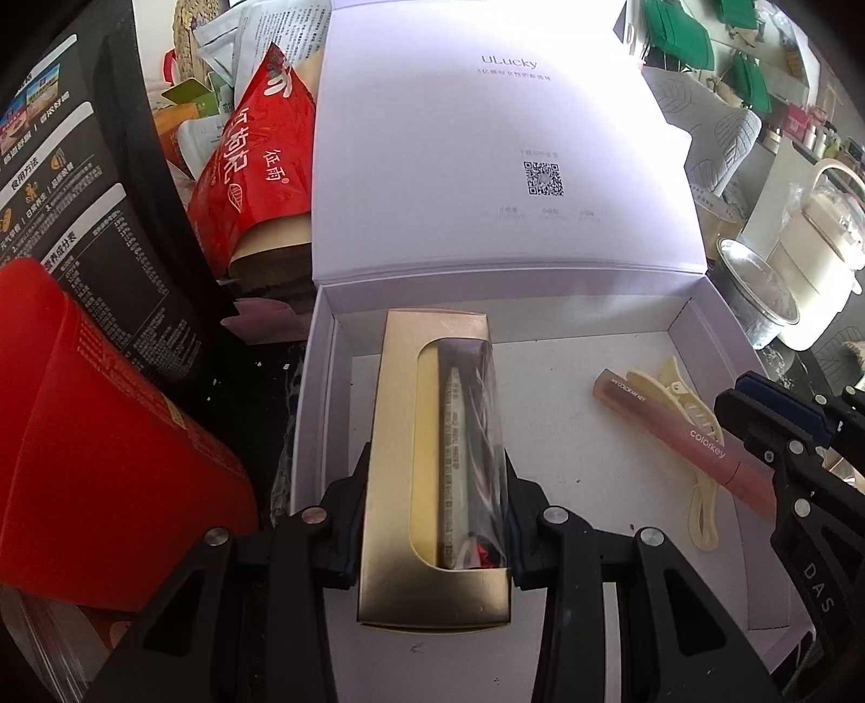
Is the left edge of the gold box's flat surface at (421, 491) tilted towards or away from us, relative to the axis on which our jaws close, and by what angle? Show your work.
Normal (right, down, forward): (0.06, -0.64, -0.76)
Line between the fingertips: (1.00, 0.01, 0.02)
Result: 3 degrees towards
